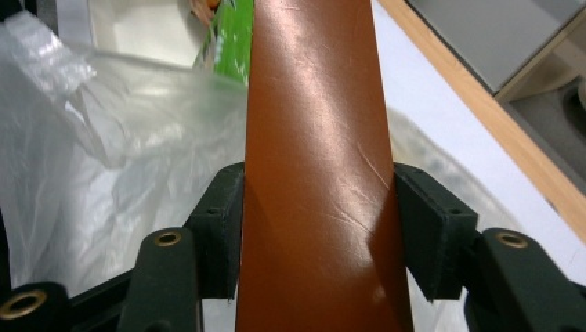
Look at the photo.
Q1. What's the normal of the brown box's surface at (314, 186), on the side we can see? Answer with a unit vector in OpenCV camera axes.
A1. [0.06, -0.33, -0.94]

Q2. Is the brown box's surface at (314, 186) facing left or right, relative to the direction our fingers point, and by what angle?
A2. 4 deg right.

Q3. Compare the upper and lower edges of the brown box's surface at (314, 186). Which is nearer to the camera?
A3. The lower edge.

